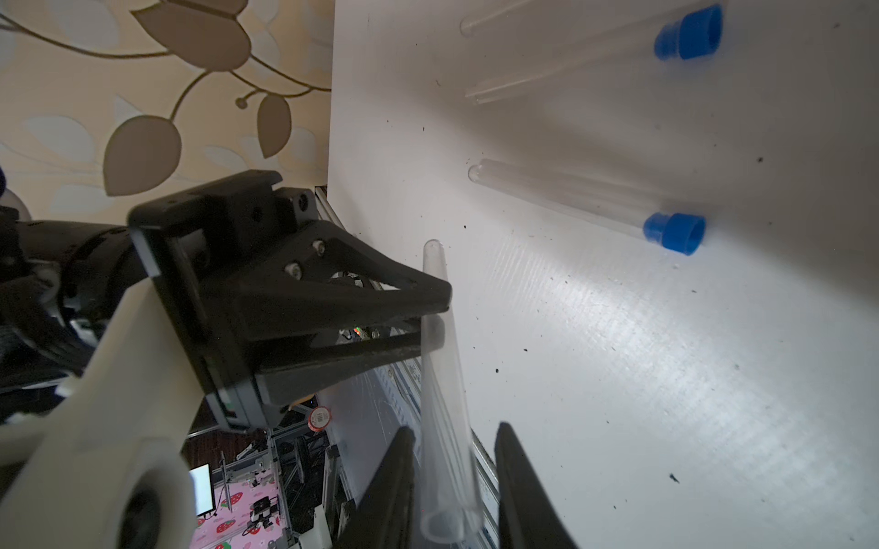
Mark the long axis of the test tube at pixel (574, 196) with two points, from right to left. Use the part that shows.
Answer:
(705, 232) and (469, 167)
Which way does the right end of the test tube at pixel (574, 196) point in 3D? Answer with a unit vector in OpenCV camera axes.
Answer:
[0.57, 0.39, -0.72]
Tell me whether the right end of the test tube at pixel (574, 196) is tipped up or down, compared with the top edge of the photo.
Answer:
down
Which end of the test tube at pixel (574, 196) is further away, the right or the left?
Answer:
left
